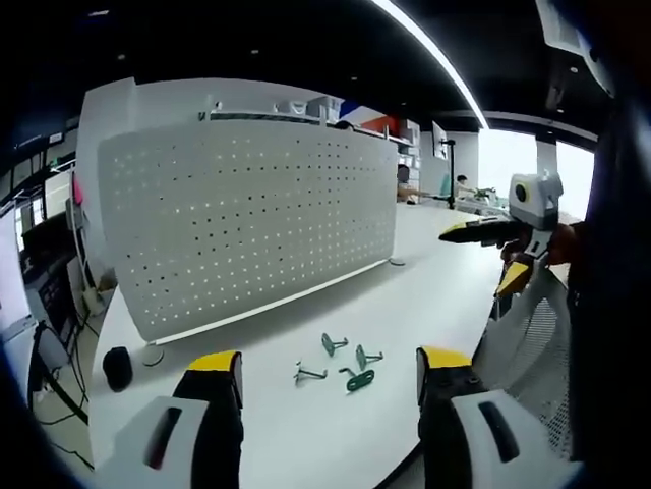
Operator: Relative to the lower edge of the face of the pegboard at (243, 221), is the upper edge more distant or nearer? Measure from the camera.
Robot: Nearer.
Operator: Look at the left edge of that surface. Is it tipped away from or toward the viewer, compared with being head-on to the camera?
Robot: Toward.
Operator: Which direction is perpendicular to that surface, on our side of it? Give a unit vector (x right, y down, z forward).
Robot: x=0.62, y=0.24, z=-0.75
